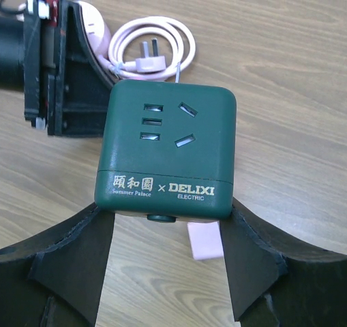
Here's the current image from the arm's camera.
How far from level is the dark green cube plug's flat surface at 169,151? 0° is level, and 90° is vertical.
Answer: 8 degrees
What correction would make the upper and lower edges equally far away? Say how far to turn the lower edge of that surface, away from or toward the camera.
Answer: turn it away from the camera by 16 degrees
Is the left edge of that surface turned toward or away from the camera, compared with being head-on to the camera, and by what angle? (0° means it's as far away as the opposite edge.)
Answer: 0 degrees
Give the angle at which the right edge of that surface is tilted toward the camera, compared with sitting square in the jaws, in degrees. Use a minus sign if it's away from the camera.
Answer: -2
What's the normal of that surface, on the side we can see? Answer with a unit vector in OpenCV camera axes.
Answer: (0.01, -0.23, -0.97)
